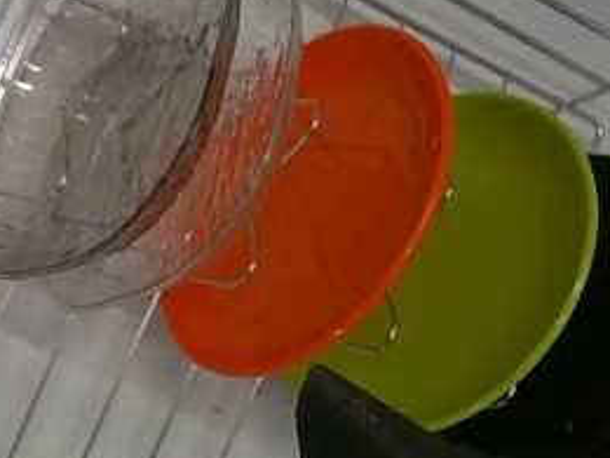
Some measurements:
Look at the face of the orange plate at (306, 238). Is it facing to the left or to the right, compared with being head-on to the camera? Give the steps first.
Normal (right, down, forward): [-0.61, -0.45, -0.65]
Result: to the left
